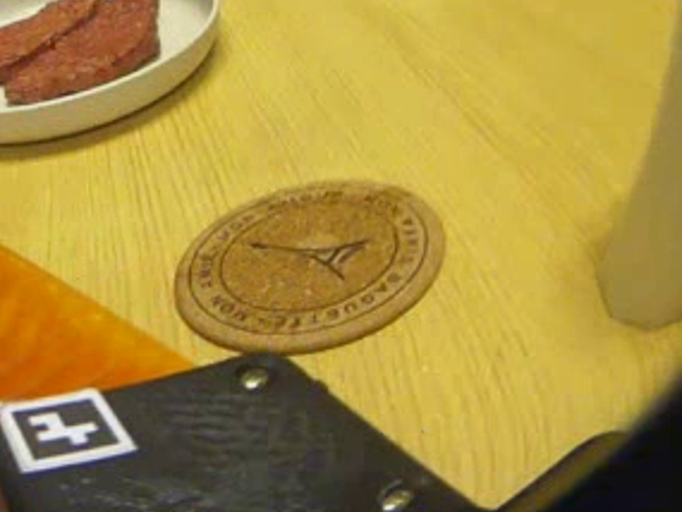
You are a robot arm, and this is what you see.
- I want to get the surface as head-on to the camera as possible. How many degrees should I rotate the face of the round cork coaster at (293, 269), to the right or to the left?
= Turn it to the right by 7 deg
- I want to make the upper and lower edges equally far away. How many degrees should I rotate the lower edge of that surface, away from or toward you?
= Turn it away from me by 48 deg
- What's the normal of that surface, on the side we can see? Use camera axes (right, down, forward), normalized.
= (-0.06, -0.75, -0.66)
